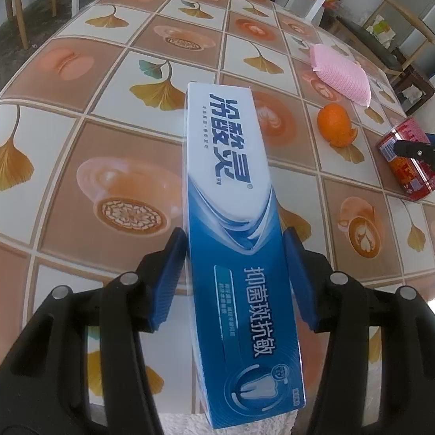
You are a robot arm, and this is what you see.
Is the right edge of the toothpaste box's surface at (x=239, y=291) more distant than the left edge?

Yep

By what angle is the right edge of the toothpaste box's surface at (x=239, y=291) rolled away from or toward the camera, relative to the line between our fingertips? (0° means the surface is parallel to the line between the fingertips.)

Away by 13 deg

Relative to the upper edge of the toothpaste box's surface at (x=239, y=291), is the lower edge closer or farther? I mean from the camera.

Closer

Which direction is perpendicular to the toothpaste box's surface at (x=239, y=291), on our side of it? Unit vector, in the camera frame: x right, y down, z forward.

[0.18, -0.42, -0.89]

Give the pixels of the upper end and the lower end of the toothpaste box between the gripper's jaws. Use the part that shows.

(x=219, y=79) and (x=257, y=425)

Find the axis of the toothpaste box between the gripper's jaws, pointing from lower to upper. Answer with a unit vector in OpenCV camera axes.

[-0.07, -0.92, 0.39]

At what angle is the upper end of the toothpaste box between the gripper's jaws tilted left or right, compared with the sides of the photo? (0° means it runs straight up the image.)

Left by 6 deg

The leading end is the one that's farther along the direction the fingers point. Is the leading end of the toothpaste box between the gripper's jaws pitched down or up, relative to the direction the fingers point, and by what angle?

Up by 41 deg

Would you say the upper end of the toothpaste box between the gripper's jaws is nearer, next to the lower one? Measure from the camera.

Nope

